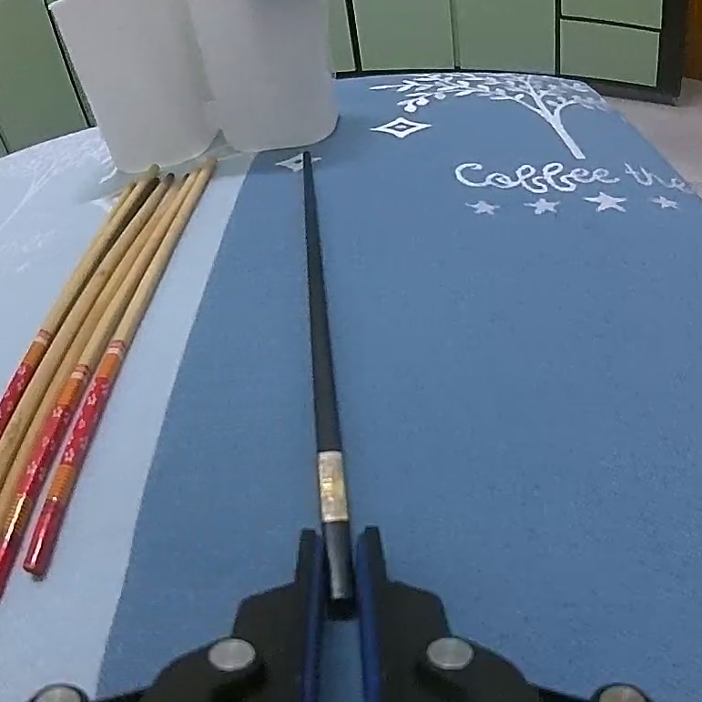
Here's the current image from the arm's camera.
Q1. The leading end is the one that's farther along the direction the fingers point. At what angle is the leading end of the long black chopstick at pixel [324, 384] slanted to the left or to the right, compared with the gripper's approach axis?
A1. 5 deg left

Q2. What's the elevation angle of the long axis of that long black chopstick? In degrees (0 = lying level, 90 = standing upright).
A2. 1 deg

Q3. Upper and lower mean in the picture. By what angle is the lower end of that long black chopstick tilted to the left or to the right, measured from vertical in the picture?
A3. 4 deg right

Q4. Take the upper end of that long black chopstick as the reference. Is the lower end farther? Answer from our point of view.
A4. no

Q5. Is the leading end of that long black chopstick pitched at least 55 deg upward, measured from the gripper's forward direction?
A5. no

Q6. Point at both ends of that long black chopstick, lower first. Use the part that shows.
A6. [343, 618] and [306, 150]

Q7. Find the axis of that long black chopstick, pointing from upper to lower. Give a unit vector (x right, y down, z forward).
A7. (0.09, 0.67, -0.74)

